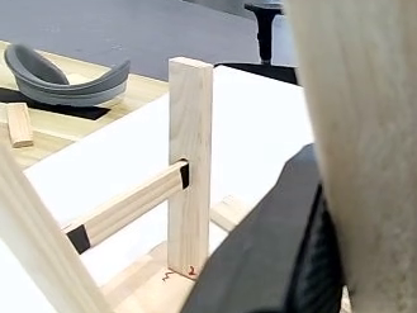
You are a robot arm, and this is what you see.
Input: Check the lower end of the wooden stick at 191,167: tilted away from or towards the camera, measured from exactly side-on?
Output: Away.
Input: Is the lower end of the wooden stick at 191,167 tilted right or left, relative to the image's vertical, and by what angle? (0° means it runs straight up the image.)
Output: 1 degree left.
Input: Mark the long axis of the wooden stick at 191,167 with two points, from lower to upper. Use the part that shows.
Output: 189,279 and 192,60
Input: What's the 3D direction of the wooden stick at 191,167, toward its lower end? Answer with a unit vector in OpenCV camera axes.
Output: [-0.02, 0.82, 0.57]
